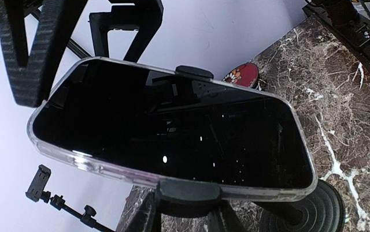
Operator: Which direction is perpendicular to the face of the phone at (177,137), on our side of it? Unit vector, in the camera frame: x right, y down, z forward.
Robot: [0.19, -0.65, -0.73]
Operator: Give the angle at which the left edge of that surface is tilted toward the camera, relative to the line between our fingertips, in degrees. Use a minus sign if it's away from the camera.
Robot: 11
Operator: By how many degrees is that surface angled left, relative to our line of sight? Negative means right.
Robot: -11
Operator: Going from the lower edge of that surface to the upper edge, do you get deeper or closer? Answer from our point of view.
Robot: deeper
